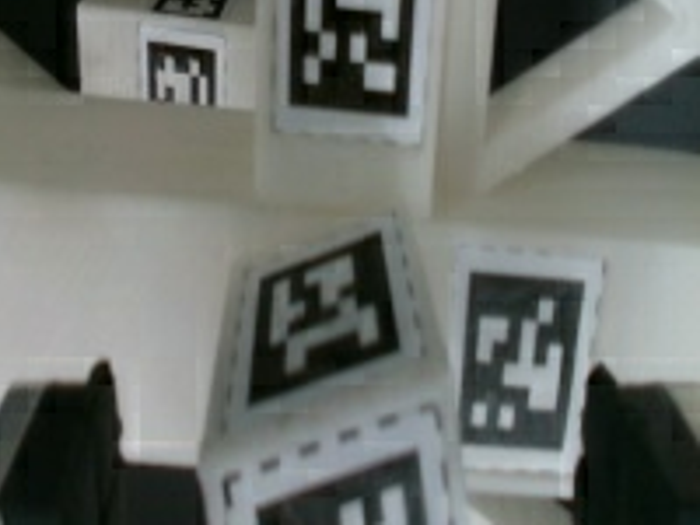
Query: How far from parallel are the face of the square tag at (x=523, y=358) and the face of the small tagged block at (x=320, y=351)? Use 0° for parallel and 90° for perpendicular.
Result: 89 degrees.
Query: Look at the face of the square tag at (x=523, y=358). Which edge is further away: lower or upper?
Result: The lower edge.
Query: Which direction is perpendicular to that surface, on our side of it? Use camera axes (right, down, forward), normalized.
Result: [0.04, 0.43, -0.90]
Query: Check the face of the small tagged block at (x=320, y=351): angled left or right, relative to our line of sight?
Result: Left.
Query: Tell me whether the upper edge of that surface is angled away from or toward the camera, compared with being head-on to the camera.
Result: Away from the camera.
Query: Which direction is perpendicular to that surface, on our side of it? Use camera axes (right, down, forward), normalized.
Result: [-0.21, -0.87, -0.44]
